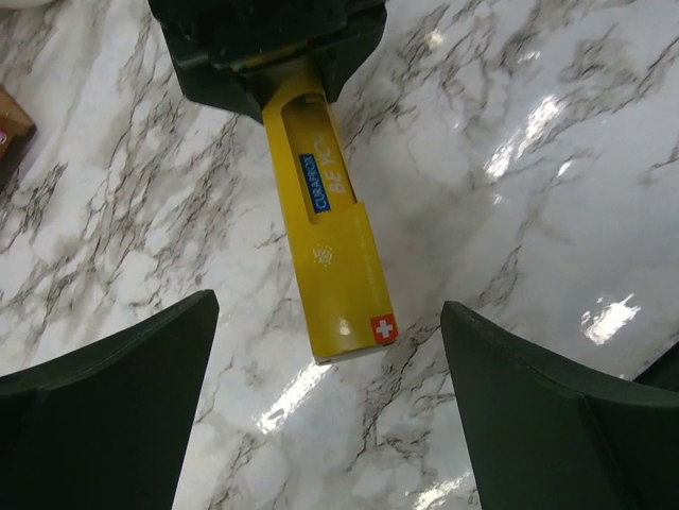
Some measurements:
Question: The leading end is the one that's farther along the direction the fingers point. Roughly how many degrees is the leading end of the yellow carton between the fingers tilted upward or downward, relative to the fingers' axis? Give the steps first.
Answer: Ends: upper column 282, row 68; lower column 361, row 354
Axis, lower to upper (right, down, forward): (-0.25, -0.88, 0.41)
Fingers: (0.00, -0.76, 0.65)
Result: 16° upward

